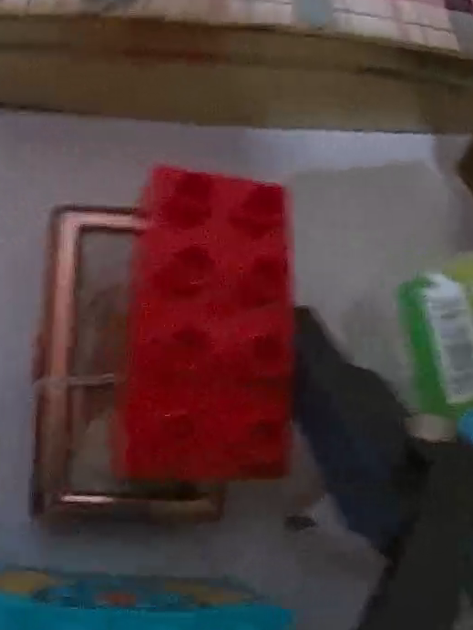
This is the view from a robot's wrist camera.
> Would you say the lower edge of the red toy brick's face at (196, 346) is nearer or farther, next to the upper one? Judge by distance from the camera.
Nearer
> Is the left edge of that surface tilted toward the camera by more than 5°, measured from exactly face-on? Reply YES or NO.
YES
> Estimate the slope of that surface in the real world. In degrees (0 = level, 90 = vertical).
2°
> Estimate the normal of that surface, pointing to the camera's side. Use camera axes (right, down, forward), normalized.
[0.31, -0.22, -0.93]
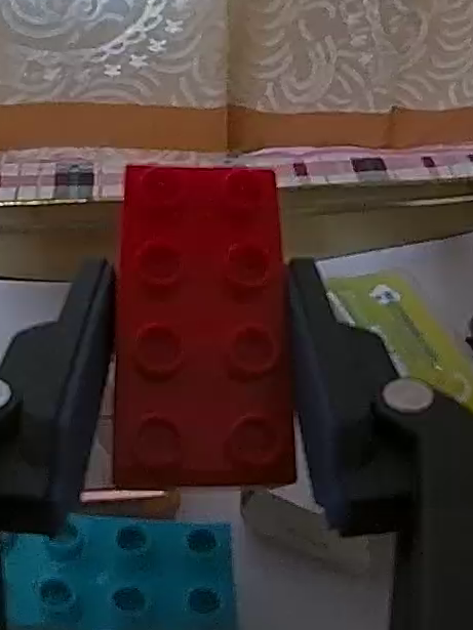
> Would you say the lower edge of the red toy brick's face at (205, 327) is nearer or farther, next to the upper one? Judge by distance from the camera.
Nearer
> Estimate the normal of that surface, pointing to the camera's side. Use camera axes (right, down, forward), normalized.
[0.10, -0.32, -0.94]
